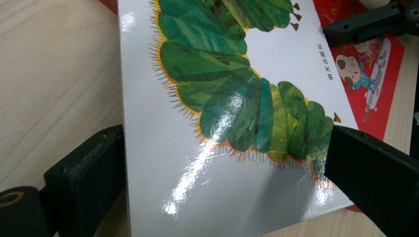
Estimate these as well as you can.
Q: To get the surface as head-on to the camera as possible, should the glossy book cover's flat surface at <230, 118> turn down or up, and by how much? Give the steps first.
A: Normal (right, down, forward): (0.35, -0.30, -0.89)
Result: turn it 19° down
